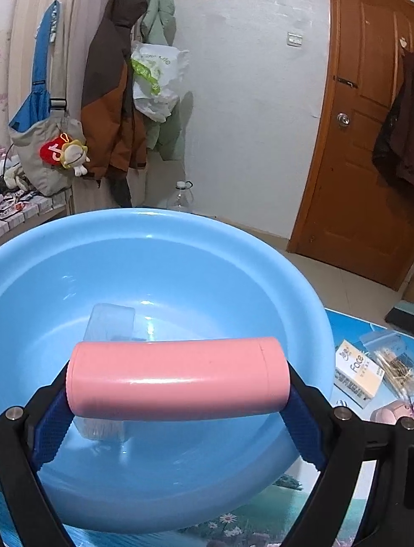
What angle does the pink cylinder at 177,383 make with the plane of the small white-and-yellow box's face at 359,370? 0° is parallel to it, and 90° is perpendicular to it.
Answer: 5 deg.
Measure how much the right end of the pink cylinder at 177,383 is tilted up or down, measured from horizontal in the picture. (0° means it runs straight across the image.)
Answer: Up by 1 deg.
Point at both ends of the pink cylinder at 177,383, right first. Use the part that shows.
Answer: 289,374 and 65,379
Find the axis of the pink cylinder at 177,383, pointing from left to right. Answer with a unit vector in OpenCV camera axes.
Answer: x=0.99, y=-0.02, z=0.12
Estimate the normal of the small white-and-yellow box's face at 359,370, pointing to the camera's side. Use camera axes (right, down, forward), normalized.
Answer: x=0.14, y=-0.82, z=-0.55
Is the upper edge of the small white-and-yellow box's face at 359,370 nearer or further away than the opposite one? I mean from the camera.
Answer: Further away.
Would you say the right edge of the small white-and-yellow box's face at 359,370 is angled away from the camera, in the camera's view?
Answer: Yes.
